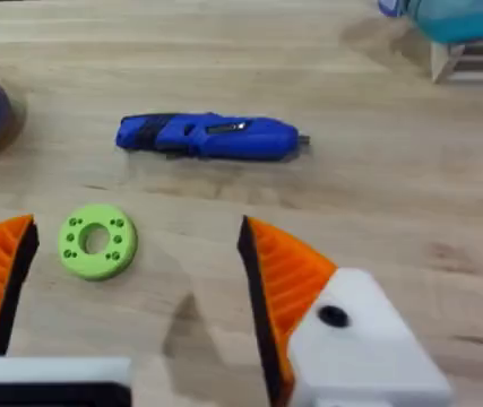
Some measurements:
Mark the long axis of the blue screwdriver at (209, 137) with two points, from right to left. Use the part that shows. (309, 144) and (117, 129)
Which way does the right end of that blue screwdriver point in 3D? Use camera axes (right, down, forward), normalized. (0.99, 0.13, -0.07)
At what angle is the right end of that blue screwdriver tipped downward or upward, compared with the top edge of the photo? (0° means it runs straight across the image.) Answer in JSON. {"direction": "down", "degrees": 4}
